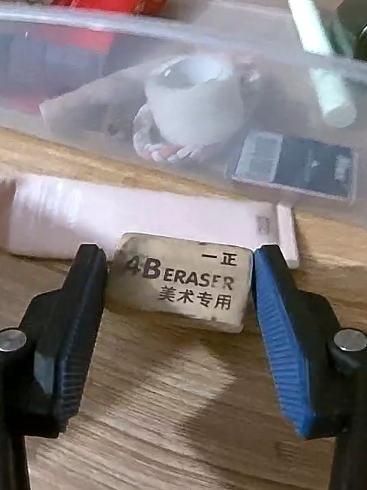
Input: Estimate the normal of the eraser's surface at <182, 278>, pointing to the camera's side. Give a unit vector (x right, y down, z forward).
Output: [-0.05, -0.33, -0.94]
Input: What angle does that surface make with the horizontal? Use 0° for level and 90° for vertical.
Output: 10 deg
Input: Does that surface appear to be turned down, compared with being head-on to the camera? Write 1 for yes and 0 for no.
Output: 0
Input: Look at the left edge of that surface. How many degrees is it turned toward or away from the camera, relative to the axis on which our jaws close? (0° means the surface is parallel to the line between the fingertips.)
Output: 4 deg away
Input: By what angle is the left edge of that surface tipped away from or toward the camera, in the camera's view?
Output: 3 deg away
